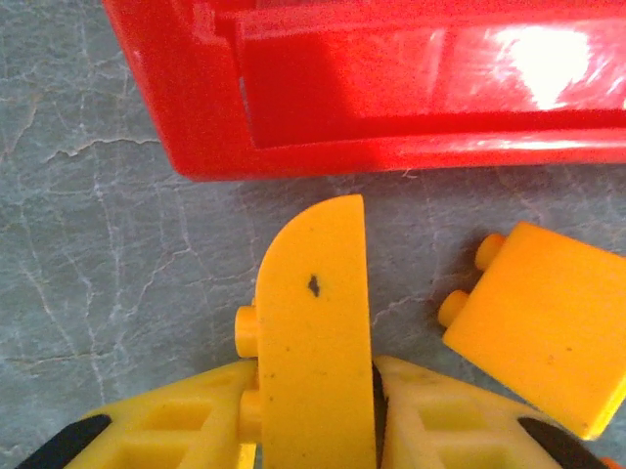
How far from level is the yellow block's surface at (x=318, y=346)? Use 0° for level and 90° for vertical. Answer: 2°
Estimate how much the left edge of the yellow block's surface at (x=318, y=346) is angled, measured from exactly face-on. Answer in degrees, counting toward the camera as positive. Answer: 0
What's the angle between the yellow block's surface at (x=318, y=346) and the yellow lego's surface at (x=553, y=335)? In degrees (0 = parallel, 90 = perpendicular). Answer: 39°
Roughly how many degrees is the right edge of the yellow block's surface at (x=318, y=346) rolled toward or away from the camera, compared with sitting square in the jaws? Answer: 0°
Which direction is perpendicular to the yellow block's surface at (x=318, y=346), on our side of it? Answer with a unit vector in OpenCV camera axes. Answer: (-0.01, -0.05, -1.00)
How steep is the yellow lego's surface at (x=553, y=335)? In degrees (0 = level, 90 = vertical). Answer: 39°
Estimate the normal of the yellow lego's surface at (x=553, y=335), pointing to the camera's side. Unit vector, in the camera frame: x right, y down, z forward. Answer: (-0.57, -0.31, -0.76)
